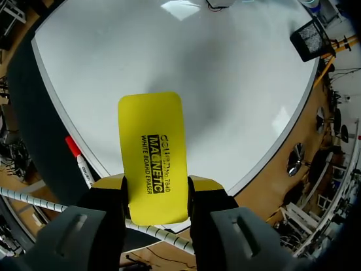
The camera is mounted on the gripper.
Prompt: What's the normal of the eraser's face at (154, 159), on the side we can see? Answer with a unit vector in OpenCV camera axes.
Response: (0.18, -0.01, -0.98)

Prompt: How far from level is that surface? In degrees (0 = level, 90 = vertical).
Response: 10°

